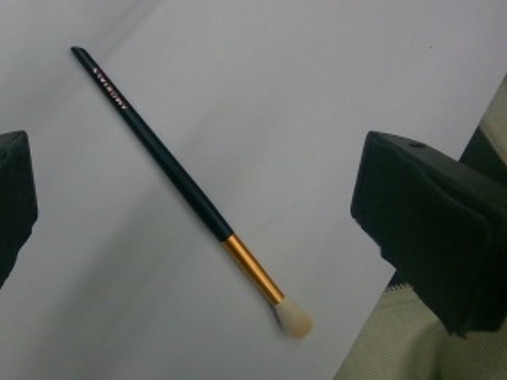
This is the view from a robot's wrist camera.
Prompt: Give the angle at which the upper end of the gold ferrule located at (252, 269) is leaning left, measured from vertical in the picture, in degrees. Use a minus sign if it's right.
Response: 40

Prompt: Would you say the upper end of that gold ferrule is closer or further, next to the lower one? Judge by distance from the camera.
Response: Closer.

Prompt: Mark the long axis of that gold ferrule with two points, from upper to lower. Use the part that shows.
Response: (227, 238) and (279, 301)

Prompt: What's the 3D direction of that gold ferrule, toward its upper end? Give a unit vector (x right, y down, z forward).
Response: (-0.63, -0.77, -0.15)

